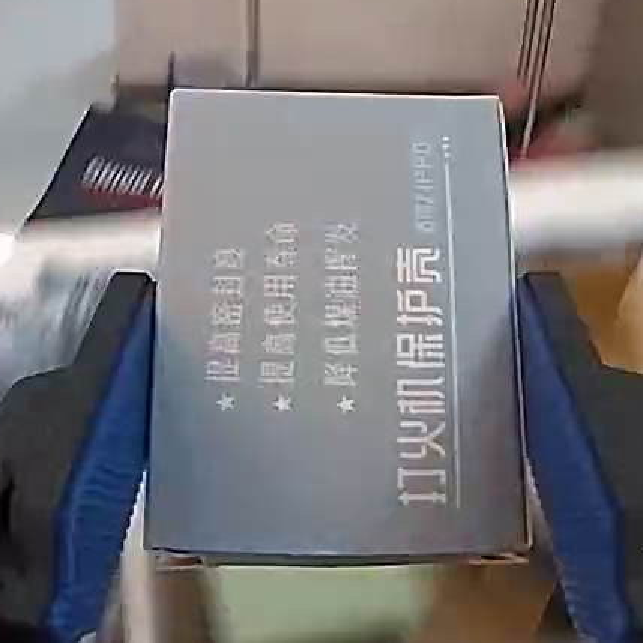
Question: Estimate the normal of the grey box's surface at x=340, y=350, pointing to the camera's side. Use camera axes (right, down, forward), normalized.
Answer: (0.03, -0.25, -0.97)

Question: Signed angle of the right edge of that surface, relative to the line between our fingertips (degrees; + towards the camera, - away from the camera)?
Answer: -2

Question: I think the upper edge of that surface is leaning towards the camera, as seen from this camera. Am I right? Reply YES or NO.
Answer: NO

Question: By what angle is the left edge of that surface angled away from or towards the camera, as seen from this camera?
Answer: 3 degrees towards

